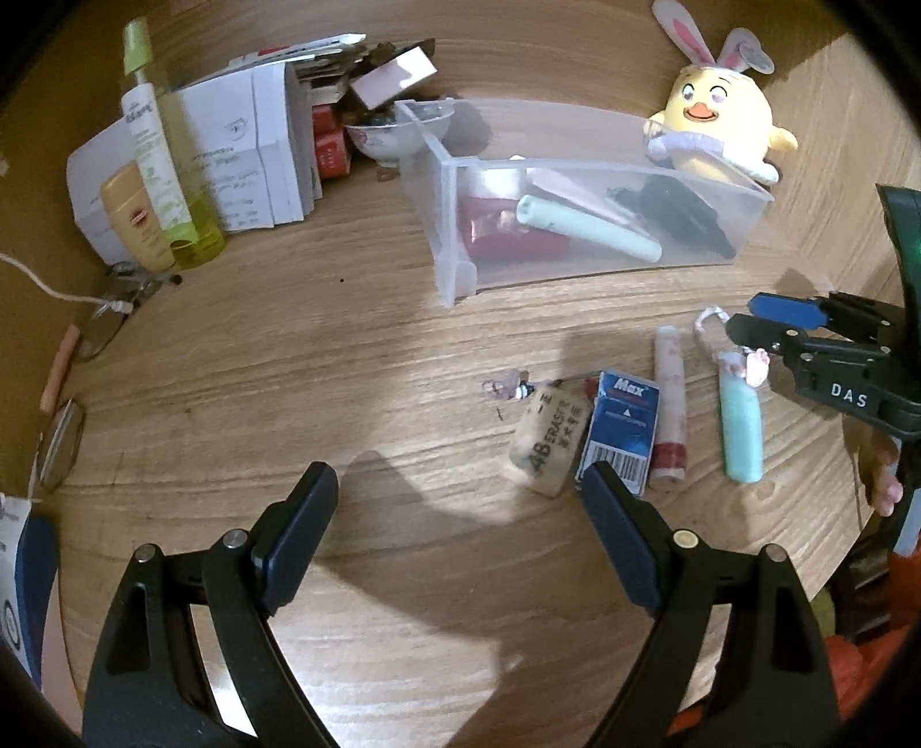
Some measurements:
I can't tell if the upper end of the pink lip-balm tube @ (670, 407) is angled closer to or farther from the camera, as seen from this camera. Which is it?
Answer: Farther from the camera
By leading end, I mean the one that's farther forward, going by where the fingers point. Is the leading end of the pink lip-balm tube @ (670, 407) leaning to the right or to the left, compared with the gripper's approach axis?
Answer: To the right
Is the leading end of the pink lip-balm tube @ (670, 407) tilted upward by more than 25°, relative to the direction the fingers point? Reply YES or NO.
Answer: YES
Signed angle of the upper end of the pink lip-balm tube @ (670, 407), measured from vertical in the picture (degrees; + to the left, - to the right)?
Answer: 0
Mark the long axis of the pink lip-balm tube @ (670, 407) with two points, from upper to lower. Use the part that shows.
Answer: (667, 326) and (666, 489)
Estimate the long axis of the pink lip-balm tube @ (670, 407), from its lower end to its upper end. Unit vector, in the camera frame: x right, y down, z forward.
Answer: x=0.35, y=-0.74, z=0.57
